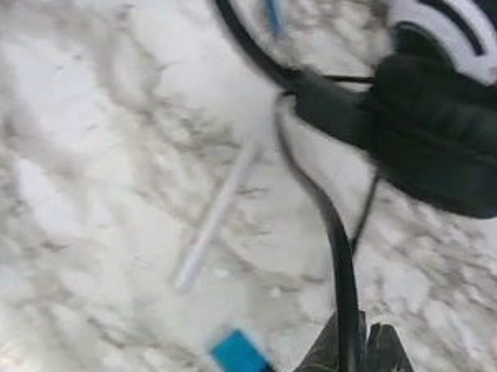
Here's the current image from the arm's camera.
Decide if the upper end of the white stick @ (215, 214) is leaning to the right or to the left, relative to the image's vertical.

Right

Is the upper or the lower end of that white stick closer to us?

Lower

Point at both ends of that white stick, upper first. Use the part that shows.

(253, 139) and (177, 290)

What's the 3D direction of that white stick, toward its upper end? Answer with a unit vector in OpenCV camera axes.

(0.43, -0.87, 0.24)

